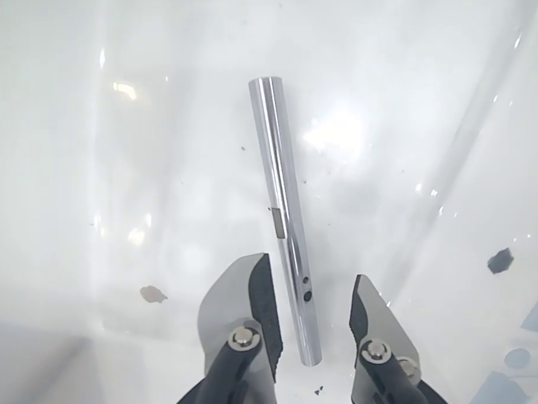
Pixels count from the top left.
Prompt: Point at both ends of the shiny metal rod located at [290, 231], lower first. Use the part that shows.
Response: [313, 365] and [264, 77]

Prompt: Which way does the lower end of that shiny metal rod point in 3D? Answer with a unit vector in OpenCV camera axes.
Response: (0.18, 0.98, 0.12)

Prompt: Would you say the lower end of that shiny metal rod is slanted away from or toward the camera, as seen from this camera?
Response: away from the camera

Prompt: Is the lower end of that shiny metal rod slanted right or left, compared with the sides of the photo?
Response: right

